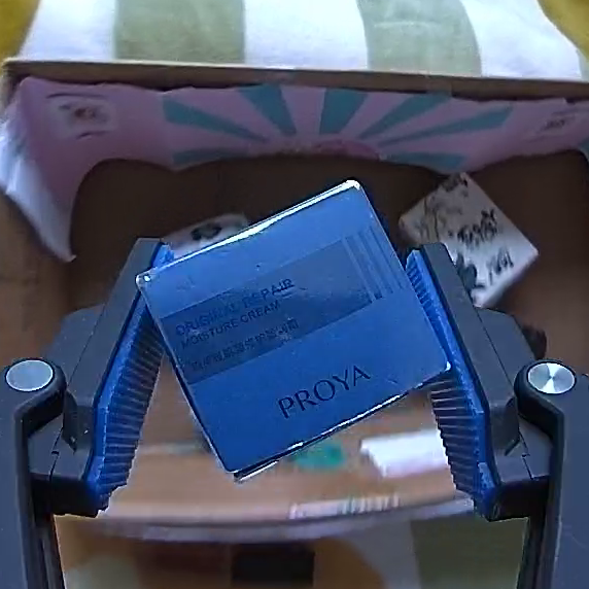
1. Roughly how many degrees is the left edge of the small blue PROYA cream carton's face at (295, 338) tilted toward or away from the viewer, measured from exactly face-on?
2° toward the viewer
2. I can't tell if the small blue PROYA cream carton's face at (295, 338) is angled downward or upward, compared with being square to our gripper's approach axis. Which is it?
Upward
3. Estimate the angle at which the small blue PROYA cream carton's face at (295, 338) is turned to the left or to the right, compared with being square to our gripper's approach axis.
0°
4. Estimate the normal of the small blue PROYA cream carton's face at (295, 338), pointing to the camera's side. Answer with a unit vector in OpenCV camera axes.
[0.03, -0.03, -1.00]
